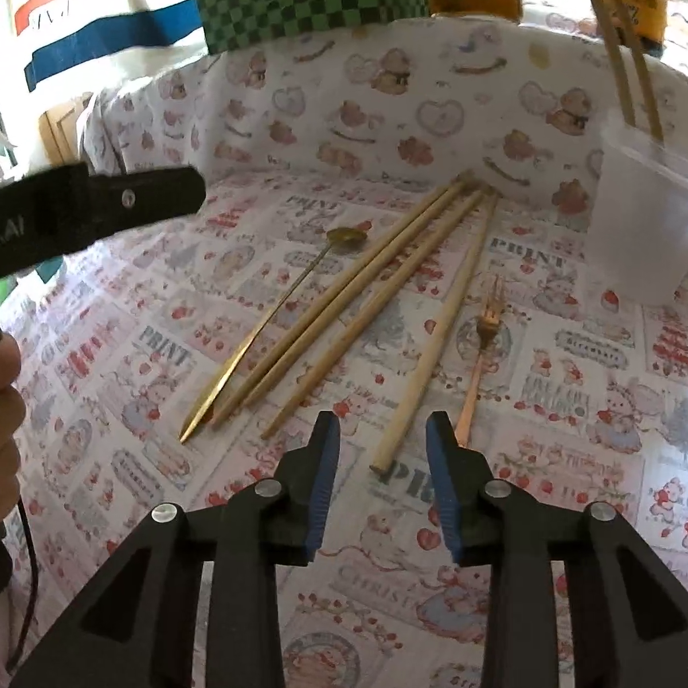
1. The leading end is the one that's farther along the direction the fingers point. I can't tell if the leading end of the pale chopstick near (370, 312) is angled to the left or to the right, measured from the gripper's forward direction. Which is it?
Right
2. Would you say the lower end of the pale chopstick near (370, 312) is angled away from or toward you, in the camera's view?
Toward
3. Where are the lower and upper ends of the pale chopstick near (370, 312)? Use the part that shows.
(262, 438) and (481, 188)
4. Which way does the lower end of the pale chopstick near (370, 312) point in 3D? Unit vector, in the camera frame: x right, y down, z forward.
[-0.60, 0.69, -0.42]
